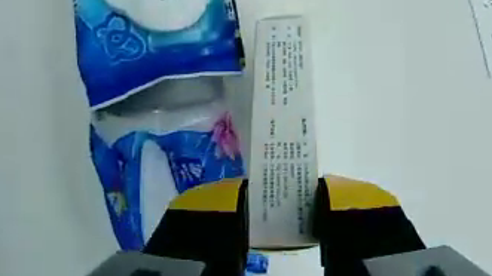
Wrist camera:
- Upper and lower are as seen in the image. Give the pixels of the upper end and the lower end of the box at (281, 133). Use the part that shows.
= (283, 16) and (280, 247)
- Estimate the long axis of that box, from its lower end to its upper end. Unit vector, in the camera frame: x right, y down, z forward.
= x=0.07, y=-0.92, z=0.38
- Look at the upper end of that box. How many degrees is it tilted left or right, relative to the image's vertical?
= 1° right
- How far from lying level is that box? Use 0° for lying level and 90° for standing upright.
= 27°
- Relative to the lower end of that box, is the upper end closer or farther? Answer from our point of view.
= farther
